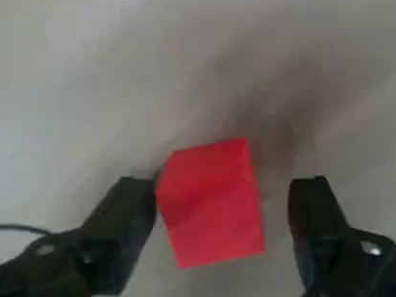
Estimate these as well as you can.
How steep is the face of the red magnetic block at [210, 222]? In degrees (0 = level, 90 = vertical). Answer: 1°
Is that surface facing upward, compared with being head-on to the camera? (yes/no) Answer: no
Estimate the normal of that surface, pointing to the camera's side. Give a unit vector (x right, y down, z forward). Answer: x=-0.13, y=0.40, z=-0.91
